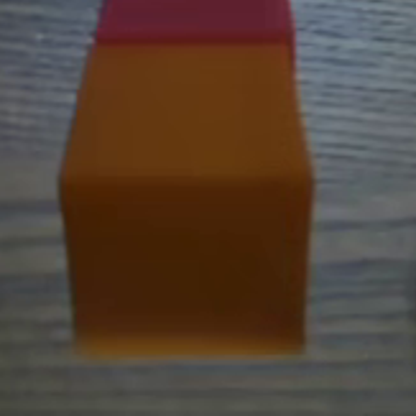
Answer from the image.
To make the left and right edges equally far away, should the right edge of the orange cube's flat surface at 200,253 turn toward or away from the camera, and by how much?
Turn it 2° away from the camera

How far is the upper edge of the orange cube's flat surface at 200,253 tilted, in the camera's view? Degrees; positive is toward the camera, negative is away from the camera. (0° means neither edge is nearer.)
38

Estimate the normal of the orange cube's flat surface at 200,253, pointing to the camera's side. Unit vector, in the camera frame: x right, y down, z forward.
(-0.02, 0.57, -0.82)

